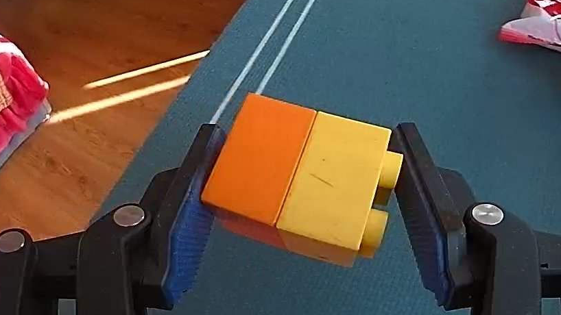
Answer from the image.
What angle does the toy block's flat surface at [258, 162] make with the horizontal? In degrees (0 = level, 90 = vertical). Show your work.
Normal (right, down, forward): [-0.11, -0.43, -0.89]
Up: [-0.12, -0.52, -0.84]
Result: 6 degrees
